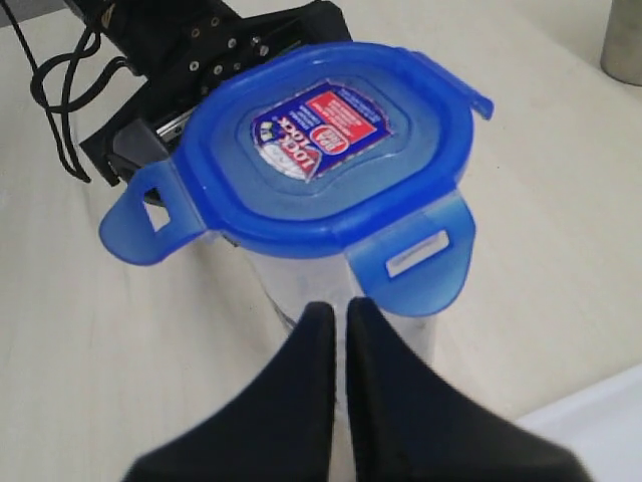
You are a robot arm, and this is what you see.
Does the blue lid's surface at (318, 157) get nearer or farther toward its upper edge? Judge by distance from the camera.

Farther

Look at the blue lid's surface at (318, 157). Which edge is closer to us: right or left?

The right edge

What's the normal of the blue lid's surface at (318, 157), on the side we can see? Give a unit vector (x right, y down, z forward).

[-0.14, -0.55, -0.83]

